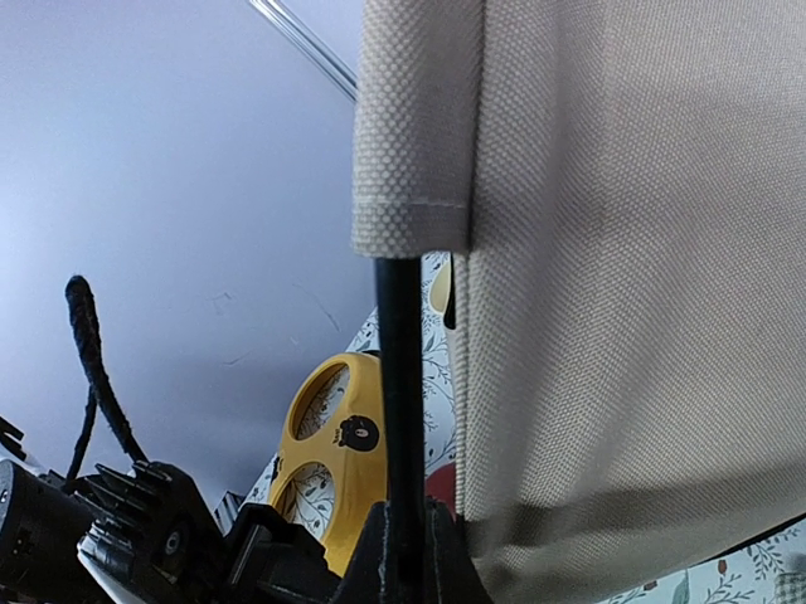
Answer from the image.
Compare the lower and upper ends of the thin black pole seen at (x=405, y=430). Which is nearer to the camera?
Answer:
Upper
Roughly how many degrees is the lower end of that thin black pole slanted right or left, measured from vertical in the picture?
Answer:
2 degrees right
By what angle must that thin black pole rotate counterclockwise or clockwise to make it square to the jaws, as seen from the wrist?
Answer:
0 degrees
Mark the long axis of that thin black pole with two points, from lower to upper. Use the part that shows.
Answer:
(x=410, y=602) and (x=400, y=259)
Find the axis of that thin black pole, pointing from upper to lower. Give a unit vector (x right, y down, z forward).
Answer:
(0.03, 0.96, 0.27)
